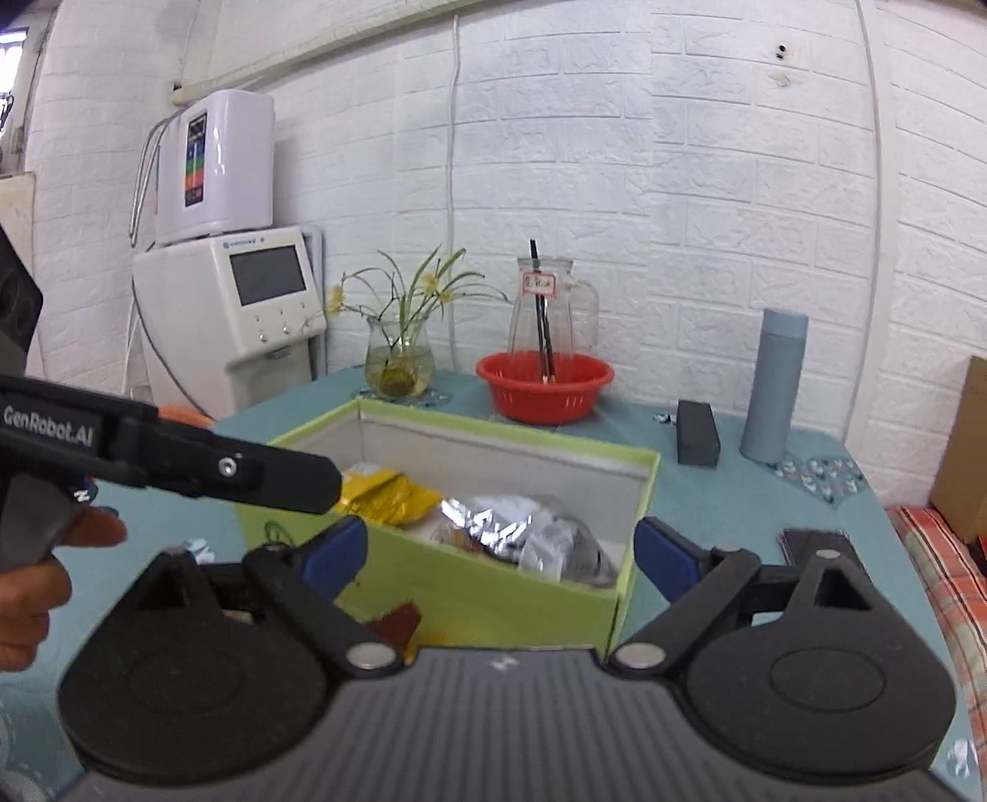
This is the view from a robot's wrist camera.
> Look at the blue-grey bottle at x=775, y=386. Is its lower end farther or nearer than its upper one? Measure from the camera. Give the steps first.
Ends: lower x=759, y=462; upper x=786, y=310
Axis, upper to lower (right, down, forward): (-0.01, 0.95, 0.31)
Result: Farther.
